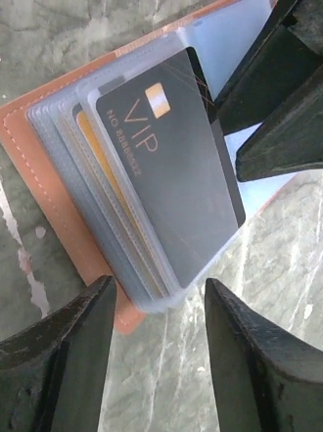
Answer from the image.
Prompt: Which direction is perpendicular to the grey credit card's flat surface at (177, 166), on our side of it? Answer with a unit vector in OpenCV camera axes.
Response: [0.66, 0.08, -0.74]

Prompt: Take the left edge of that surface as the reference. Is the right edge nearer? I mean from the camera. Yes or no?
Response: no

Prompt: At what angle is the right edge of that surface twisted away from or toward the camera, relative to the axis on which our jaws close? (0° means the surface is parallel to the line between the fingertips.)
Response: away by 43°

